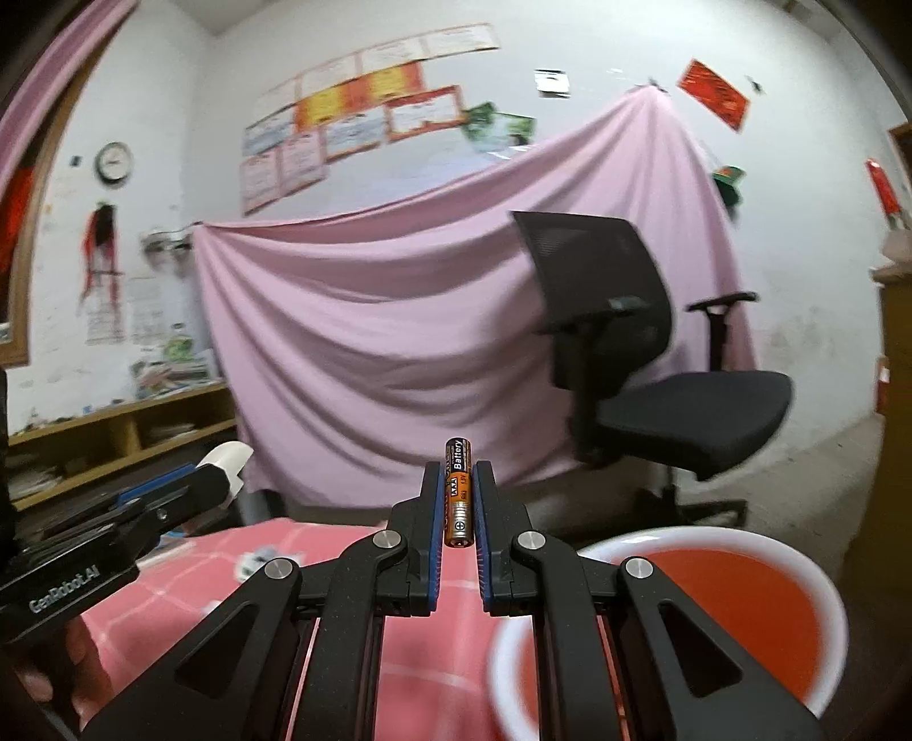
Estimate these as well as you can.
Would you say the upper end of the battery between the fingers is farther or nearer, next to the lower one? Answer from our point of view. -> farther
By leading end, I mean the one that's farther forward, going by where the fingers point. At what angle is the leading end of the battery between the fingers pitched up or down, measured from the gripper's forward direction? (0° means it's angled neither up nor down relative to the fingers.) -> 19° up
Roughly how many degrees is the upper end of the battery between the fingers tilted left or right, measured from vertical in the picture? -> 1° left
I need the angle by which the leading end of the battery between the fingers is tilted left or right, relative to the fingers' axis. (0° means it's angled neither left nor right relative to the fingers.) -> 0°
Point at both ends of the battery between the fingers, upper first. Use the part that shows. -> (457, 438) and (459, 548)
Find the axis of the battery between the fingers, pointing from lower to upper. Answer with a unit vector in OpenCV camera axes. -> x=-0.01, y=-0.54, z=0.84
